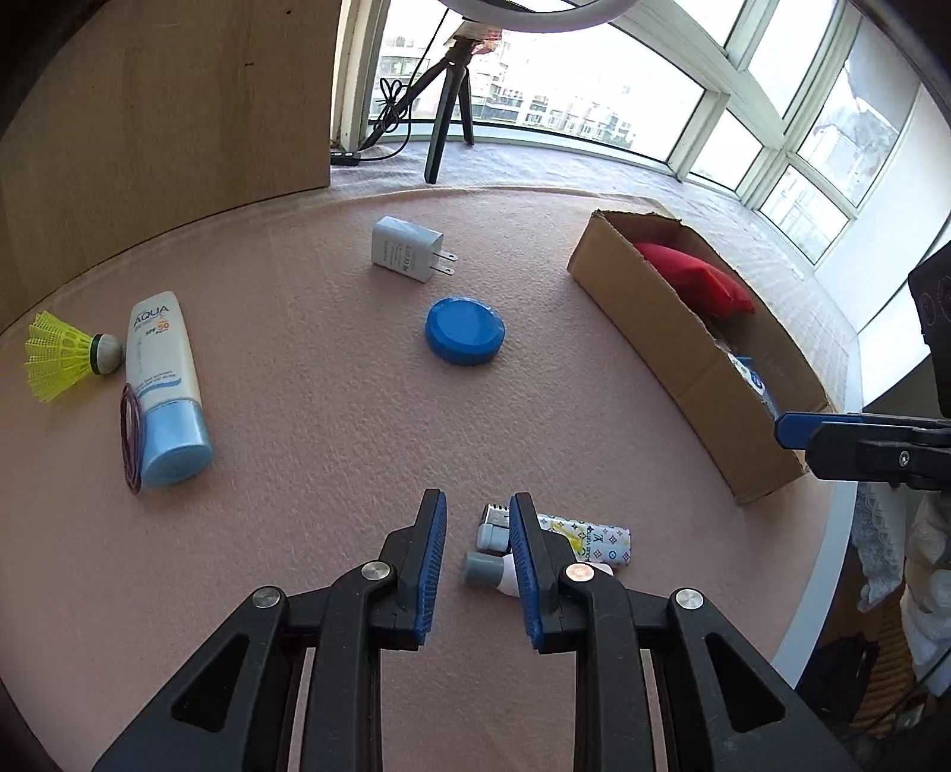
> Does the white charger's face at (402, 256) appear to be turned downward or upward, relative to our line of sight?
Down.
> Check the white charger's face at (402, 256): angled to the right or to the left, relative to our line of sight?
Left.
